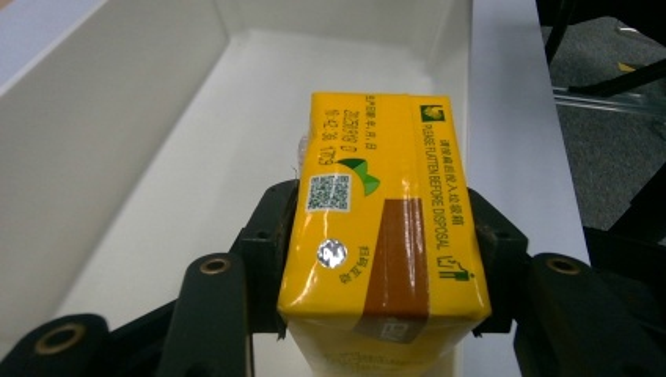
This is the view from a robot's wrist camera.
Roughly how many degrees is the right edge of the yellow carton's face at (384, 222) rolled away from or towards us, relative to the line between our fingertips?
1° towards us.

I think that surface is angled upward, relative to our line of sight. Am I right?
Yes.

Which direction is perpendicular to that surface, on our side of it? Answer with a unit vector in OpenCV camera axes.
[-0.01, -0.54, -0.84]

